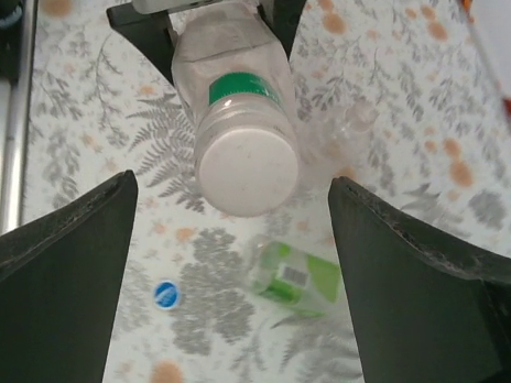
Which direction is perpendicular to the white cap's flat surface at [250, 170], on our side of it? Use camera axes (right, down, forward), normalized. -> x=0.16, y=0.49, z=-0.86
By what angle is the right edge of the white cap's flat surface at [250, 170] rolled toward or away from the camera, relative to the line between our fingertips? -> away by 7 deg
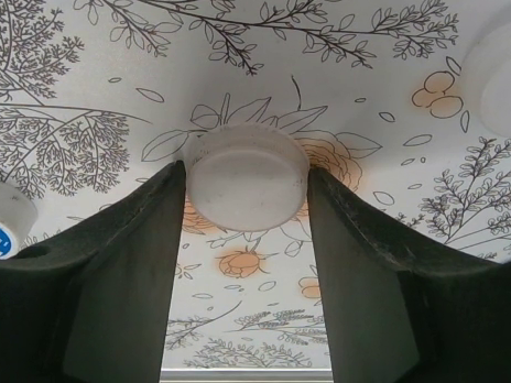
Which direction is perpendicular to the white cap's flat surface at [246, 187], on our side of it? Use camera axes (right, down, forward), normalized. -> x=-0.01, y=0.66, z=-0.75
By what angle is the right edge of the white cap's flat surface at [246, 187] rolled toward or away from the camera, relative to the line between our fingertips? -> toward by 1 deg
